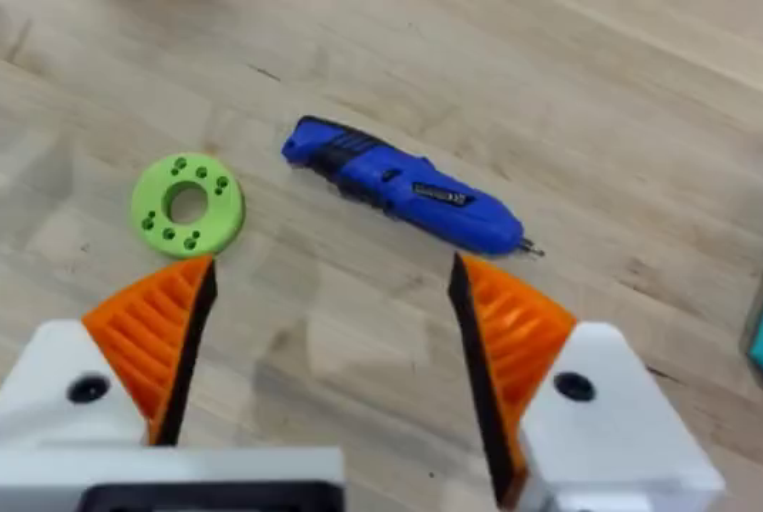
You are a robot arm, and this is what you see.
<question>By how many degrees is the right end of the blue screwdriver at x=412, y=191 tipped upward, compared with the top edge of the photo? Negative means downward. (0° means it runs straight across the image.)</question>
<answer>-26</answer>
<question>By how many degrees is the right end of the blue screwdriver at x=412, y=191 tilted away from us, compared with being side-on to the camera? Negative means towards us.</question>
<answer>-1</answer>
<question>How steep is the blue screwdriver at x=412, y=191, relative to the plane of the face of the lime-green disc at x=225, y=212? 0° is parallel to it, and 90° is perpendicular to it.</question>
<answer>1 degree.</answer>
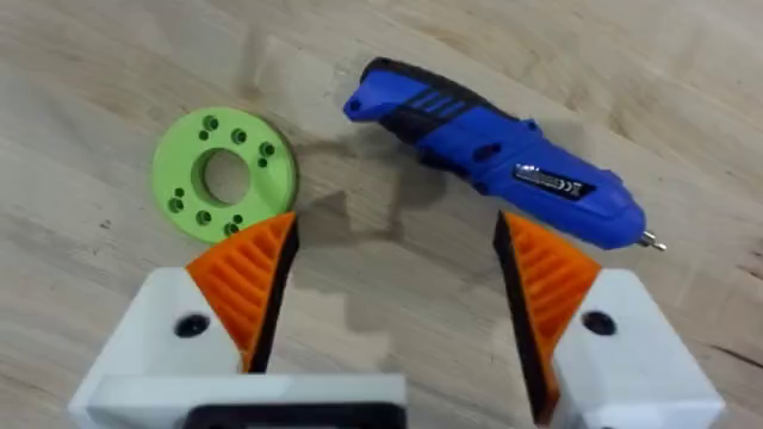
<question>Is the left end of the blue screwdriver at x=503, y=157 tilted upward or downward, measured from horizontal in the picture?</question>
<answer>Upward.</answer>
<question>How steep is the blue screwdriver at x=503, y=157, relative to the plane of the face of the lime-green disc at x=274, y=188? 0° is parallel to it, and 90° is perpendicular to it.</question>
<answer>2 degrees.</answer>
